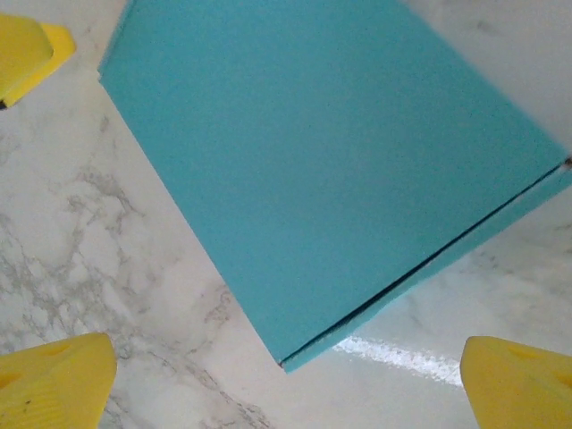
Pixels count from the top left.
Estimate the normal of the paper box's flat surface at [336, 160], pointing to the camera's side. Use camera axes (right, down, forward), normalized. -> [-0.49, 0.06, -0.87]
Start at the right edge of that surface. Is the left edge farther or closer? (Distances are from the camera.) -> Farther.
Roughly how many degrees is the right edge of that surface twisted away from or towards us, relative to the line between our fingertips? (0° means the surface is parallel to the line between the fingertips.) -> 29° towards us.
